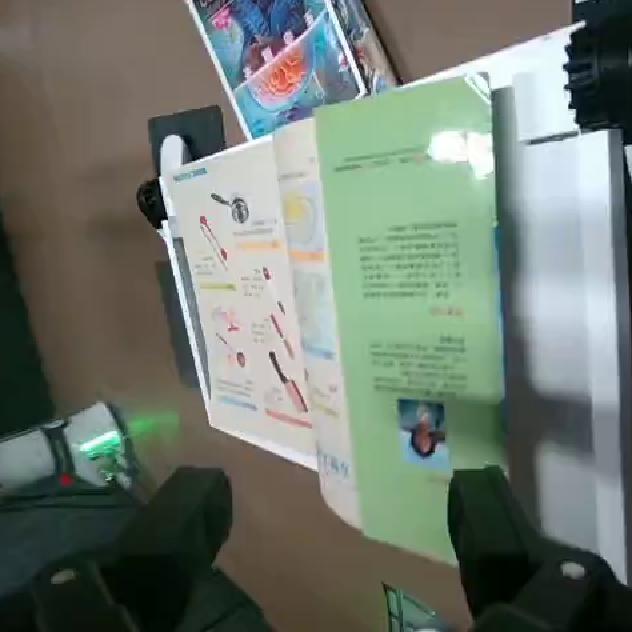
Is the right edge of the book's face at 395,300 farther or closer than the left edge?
Closer
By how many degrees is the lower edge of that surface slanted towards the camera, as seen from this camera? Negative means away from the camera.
-13
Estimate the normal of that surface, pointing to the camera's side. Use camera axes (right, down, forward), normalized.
[-0.58, 0.23, -0.78]
